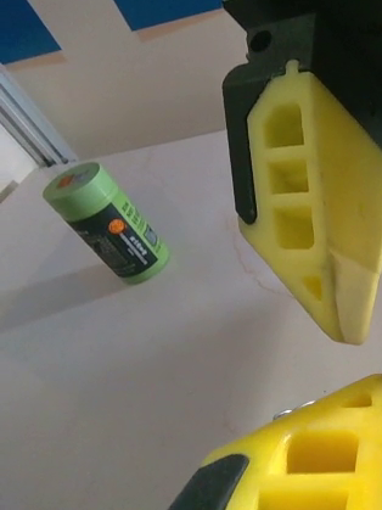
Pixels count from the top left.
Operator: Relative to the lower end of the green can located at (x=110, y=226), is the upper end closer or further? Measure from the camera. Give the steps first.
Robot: Ends: upper (x=65, y=171); lower (x=152, y=276)
Axis, lower to upper (right, down, forward): x=-0.47, y=-0.69, z=-0.55
Result: closer
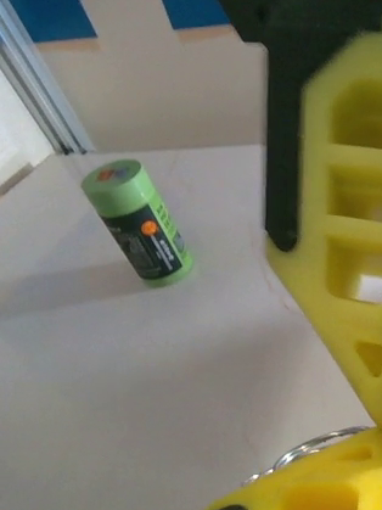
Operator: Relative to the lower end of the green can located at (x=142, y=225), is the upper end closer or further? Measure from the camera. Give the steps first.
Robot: Ends: upper (x=108, y=164); lower (x=174, y=282)
Axis, lower to upper (right, down, forward): x=-0.35, y=-0.76, z=-0.54
Result: closer
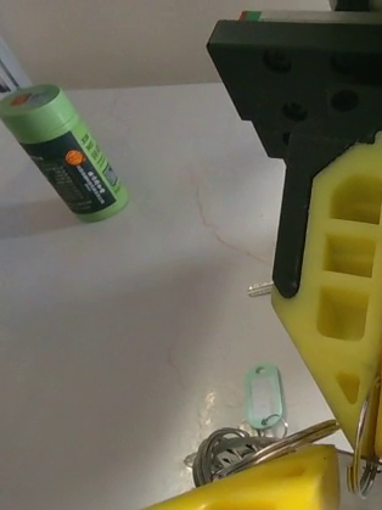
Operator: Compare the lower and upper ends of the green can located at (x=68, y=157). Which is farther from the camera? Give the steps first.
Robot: Ends: lower (x=110, y=216); upper (x=19, y=89)
Axis, upper to lower (right, down, forward): x=0.38, y=0.69, z=0.62
Result: lower
